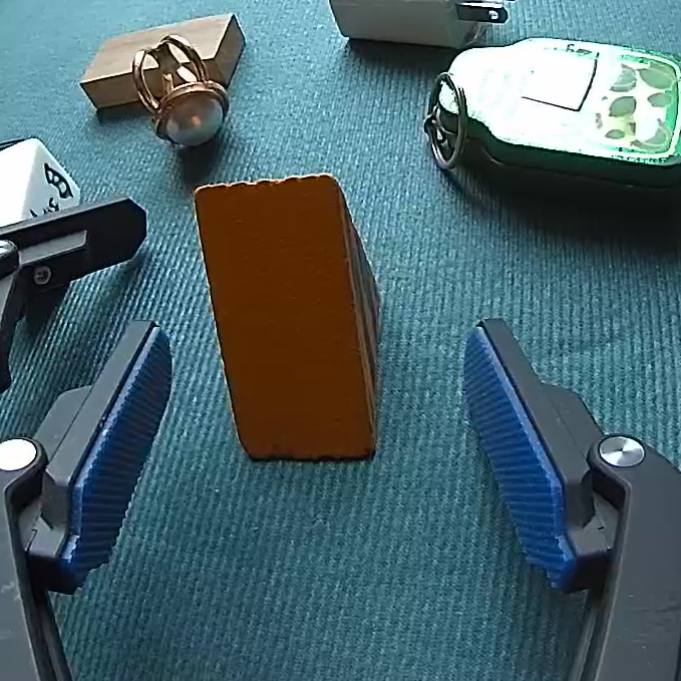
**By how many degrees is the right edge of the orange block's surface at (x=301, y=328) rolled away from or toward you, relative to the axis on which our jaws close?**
12° toward

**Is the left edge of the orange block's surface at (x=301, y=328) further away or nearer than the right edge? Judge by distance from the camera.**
further away

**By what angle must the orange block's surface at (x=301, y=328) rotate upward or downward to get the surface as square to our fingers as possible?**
turn it 11° down

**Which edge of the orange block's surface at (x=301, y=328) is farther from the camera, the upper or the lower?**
lower

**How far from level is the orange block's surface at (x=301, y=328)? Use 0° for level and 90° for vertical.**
45°

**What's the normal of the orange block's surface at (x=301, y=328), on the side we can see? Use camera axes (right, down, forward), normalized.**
x=-0.17, y=0.33, z=-0.93

